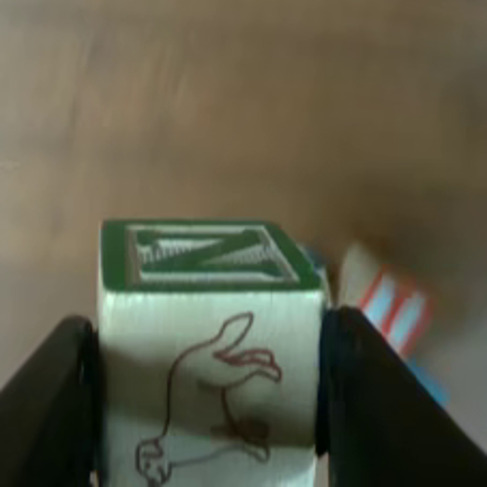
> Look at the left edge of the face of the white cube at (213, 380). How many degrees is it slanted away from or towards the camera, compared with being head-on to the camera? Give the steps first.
Normal (right, down, forward): (0.13, 0.38, -0.92)
Result: Towards by 6°.
